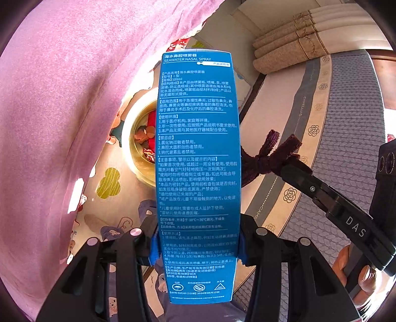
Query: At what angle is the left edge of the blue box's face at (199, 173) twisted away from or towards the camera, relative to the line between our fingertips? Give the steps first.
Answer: Normal (right, down, forward): x=0.06, y=-0.04, z=-1.00
Line between the fingertips: x=1.00, y=0.01, z=0.01
Result: Towards by 3 deg.
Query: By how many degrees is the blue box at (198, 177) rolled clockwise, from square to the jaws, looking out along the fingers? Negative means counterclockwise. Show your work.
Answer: Ends: upper (197, 49); lower (199, 305)
Axis, lower to upper (right, down, forward): x=-0.01, y=-1.00, z=0.04
Fingers: x=-0.01, y=-0.23, z=0.97
Result: -1
